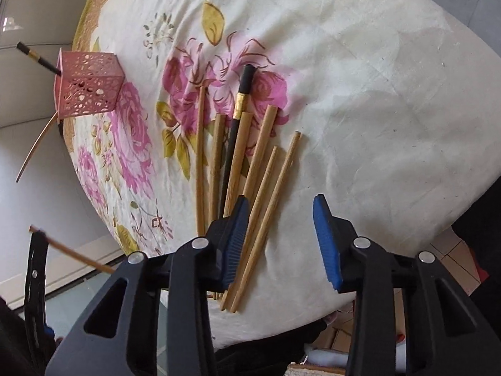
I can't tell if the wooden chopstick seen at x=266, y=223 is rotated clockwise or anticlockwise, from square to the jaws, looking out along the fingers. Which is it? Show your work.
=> Ends: lower x=232, y=312; upper x=298, y=131
Axis, upper to lower (right, down, forward): x=-0.24, y=0.83, z=0.50
Fingers: x=0.13, y=-0.43, z=0.90
Result: clockwise
